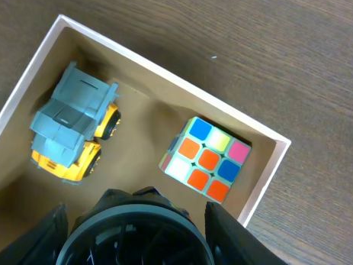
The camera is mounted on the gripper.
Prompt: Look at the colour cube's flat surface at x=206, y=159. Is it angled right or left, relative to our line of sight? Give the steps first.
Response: Normal (right, down, forward): [0.13, -0.05, -0.99]
Result: right

